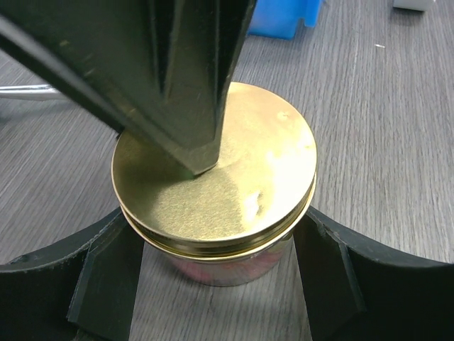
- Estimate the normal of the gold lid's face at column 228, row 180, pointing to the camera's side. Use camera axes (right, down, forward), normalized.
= [-0.08, -0.56, -0.83]
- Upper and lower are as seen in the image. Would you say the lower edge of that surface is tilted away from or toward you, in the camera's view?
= toward me
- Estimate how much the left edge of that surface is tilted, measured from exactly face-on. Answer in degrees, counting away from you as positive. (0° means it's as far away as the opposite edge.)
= 5
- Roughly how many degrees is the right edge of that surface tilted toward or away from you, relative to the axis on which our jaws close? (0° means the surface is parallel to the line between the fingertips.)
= 5 deg toward me
